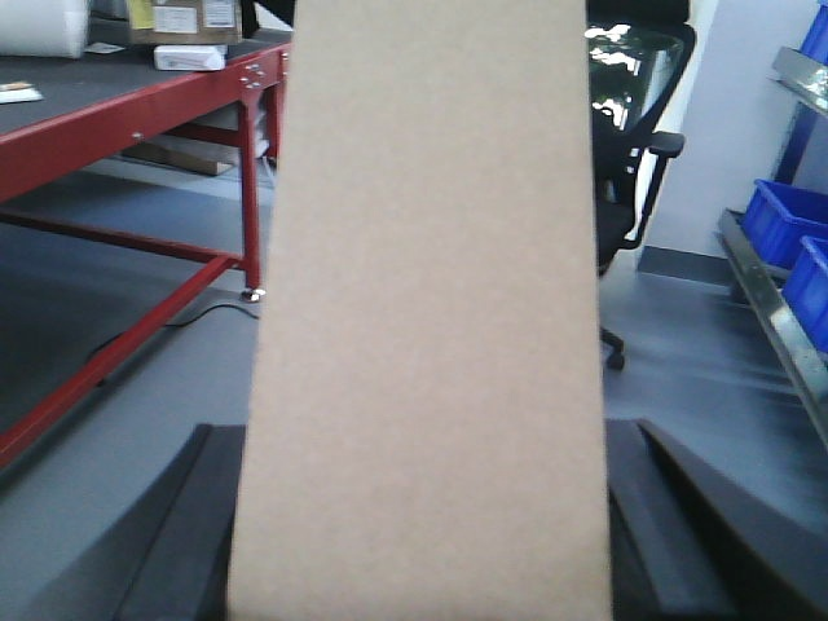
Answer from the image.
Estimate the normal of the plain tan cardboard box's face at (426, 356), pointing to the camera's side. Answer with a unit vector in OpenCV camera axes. [0.01, -0.21, -0.98]
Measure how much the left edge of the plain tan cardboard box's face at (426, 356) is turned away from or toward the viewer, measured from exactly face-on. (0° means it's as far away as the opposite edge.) Toward the viewer by 2°
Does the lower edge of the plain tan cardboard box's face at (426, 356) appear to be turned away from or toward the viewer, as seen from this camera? Toward the viewer
